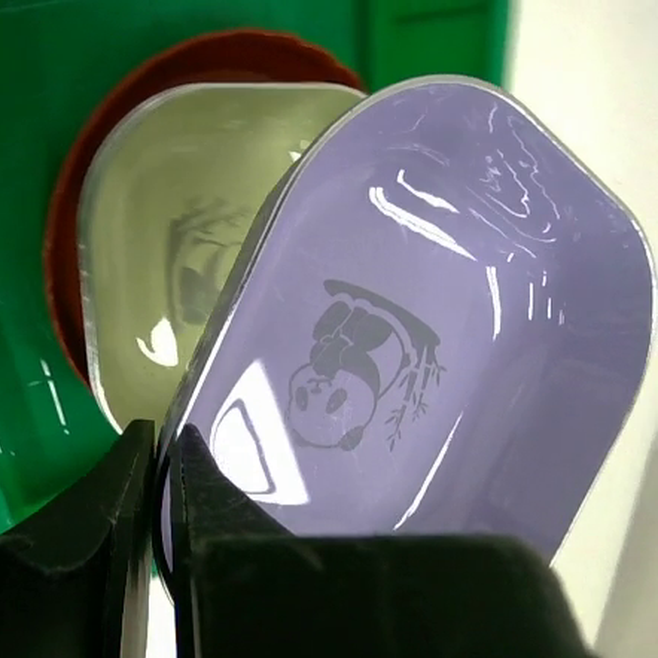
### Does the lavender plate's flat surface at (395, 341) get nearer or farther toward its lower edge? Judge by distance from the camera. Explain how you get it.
Normal (right, down, forward): [0.47, 0.19, -0.86]
Result: Farther

